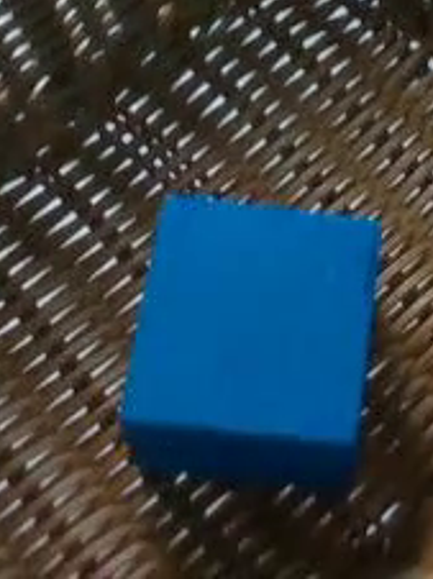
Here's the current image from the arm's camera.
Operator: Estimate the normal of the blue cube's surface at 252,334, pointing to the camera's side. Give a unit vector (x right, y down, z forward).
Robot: (0.01, -0.36, -0.93)
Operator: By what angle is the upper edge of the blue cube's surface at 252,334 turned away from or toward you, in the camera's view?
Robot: Away by 20°.
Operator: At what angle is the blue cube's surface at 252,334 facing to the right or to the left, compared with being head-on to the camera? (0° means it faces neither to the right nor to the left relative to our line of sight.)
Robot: Right by 2°.
